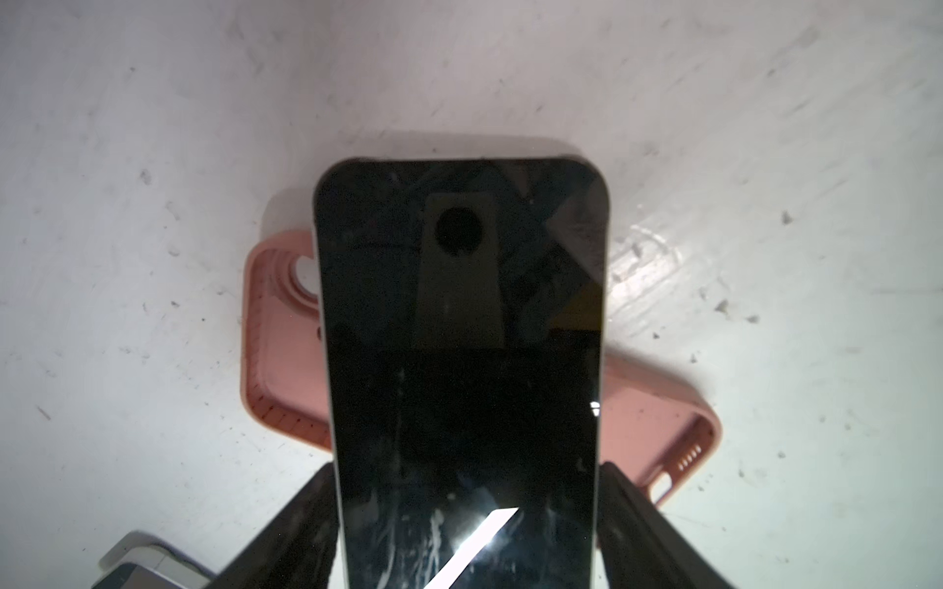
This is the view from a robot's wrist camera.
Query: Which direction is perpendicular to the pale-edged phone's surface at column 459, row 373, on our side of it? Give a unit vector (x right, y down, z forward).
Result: (-0.01, 0.19, -0.98)
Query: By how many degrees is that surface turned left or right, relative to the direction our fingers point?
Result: 1° left.
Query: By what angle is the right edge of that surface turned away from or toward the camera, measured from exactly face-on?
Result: 2° toward.
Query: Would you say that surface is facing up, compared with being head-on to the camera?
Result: No.
